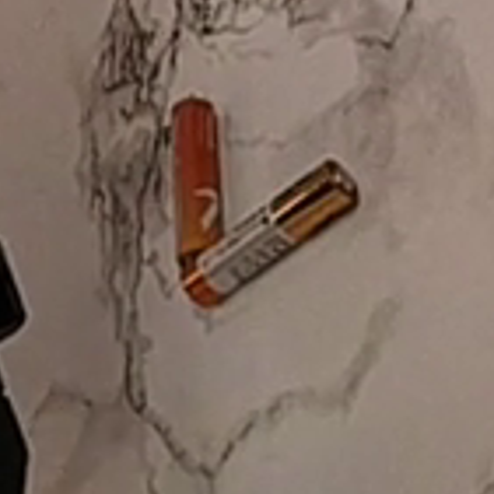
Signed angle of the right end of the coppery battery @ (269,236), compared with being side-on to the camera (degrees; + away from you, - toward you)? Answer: -23
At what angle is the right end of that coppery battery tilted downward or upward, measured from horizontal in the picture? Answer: Upward by 36 degrees
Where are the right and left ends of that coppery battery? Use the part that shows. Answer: (350,178) and (189,295)
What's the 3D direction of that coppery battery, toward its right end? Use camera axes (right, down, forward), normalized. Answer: [0.74, -0.54, -0.40]
